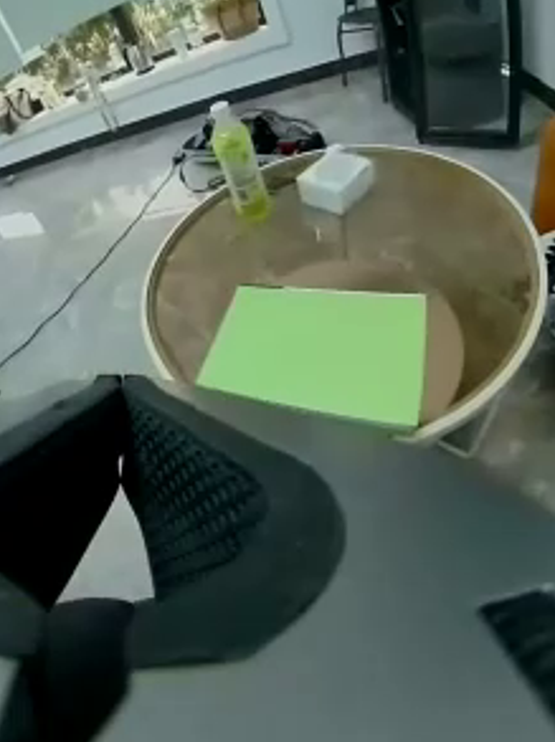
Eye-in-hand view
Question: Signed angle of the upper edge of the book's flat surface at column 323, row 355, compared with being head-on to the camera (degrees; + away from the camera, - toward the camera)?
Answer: 32

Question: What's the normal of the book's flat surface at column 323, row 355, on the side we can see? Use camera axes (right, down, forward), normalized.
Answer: (-0.17, -0.50, -0.85)

